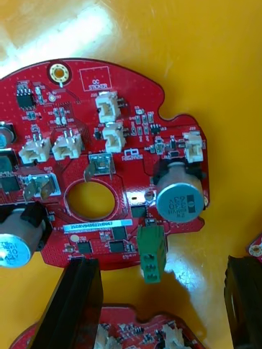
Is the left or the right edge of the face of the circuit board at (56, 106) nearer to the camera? Right.
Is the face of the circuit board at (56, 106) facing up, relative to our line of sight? No.
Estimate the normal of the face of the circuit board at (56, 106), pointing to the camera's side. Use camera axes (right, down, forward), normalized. [-0.09, 0.52, -0.85]
